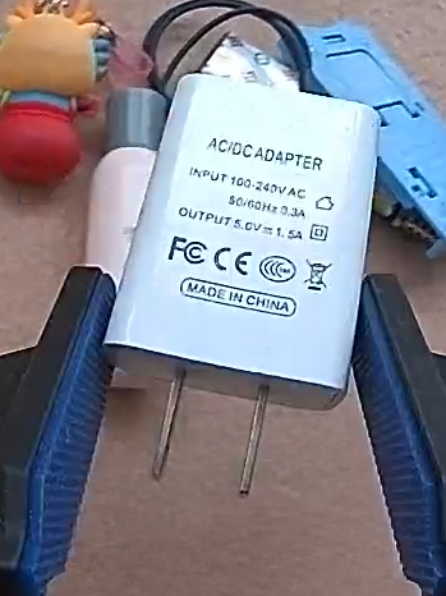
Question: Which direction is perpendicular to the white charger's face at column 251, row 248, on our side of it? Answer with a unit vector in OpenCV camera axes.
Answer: x=0.05, y=-0.33, z=-0.94

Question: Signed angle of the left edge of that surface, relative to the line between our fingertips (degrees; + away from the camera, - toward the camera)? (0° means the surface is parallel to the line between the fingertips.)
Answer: -2

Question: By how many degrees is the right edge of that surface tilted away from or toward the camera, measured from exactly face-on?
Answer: away by 5 degrees

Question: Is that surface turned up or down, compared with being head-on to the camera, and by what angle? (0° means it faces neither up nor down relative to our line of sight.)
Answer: up by 23 degrees

